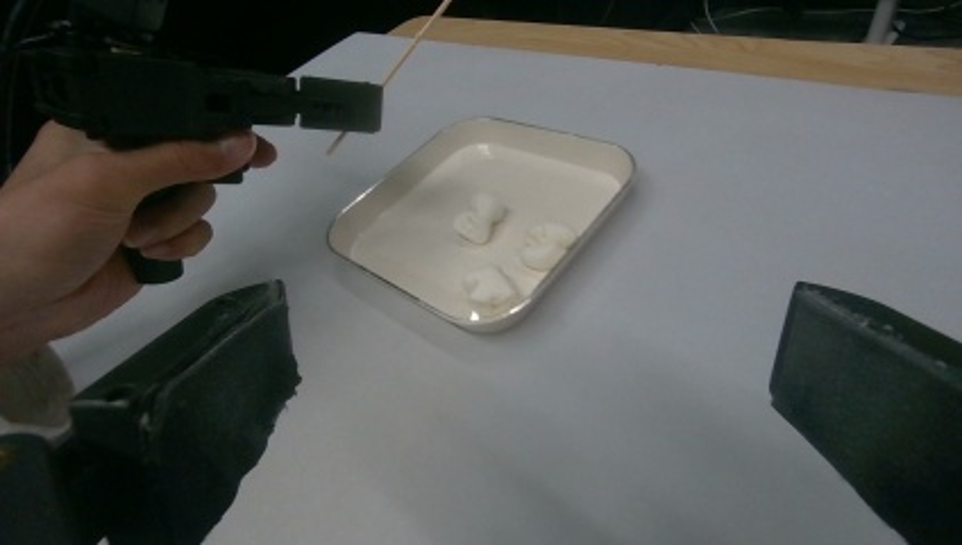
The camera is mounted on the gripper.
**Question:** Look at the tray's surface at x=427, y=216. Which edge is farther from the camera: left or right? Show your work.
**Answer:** Normal (right, down, forward): x=-0.24, y=-0.67, z=-0.71
Result: The left edge

